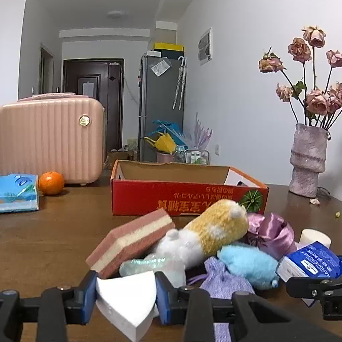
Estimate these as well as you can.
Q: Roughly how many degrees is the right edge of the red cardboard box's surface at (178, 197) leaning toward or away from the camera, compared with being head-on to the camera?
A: away by 11°
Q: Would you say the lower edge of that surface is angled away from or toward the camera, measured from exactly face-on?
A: away
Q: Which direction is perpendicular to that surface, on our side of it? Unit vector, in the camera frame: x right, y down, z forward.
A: [0.16, 0.25, -0.95]
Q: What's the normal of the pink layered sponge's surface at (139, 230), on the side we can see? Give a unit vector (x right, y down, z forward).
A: [0.57, -0.70, -0.44]
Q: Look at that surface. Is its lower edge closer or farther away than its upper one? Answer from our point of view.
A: closer
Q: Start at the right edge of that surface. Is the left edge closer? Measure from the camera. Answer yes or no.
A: yes
